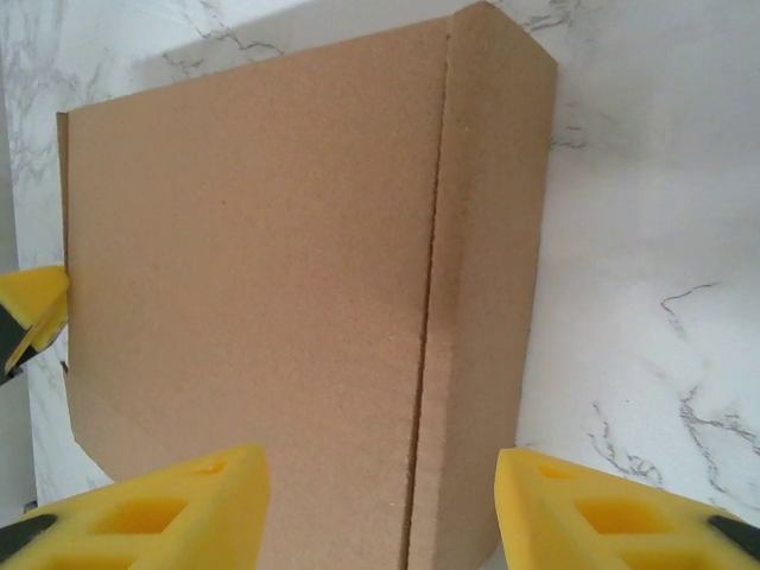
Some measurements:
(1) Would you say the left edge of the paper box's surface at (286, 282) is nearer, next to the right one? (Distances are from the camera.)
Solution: no
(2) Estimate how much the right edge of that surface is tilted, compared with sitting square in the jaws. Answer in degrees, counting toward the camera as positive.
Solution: 40
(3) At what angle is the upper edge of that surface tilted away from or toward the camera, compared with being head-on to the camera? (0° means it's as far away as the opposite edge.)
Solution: 7 degrees toward
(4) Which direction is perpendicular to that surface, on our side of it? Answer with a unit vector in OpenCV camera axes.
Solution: x=-0.64, y=0.08, z=-0.76
